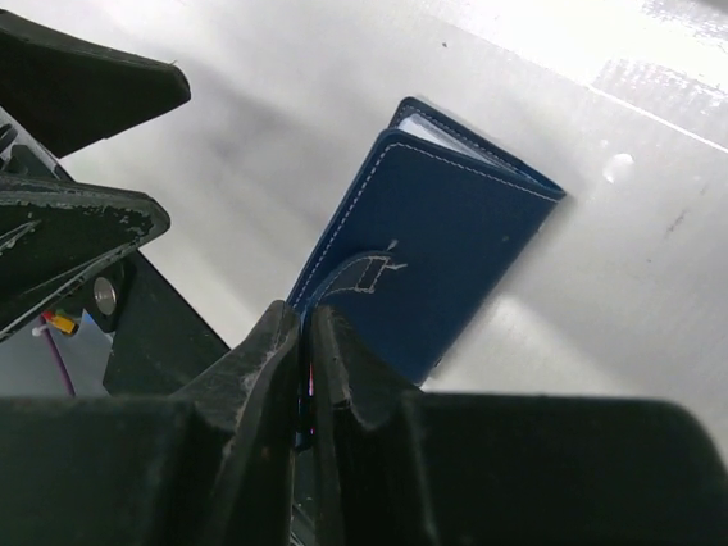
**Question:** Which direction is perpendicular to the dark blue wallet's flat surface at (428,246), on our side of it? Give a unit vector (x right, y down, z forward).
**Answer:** [0.43, 0.59, -0.69]

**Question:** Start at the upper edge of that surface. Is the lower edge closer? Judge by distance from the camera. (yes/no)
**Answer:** no

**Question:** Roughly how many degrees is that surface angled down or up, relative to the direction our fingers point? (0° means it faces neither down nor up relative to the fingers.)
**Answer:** 14° up

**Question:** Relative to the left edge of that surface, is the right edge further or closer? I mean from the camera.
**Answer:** further

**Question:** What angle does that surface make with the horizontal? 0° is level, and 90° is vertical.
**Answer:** 64°

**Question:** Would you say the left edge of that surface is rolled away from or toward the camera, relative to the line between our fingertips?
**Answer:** toward the camera

